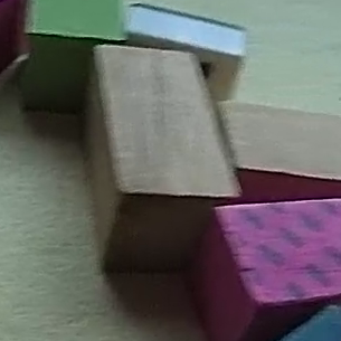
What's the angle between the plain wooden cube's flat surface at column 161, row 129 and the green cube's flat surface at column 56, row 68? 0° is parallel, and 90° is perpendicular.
86°.
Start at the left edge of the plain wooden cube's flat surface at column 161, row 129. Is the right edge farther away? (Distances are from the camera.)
Yes.
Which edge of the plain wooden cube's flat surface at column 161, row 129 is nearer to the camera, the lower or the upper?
Lower.
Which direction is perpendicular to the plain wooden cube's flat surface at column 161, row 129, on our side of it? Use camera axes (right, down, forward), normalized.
x=0.23, y=-0.70, z=-0.68
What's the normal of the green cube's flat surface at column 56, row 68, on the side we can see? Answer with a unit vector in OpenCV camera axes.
x=0.07, y=0.65, z=-0.76
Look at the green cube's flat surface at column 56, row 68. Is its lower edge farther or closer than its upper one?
Farther.
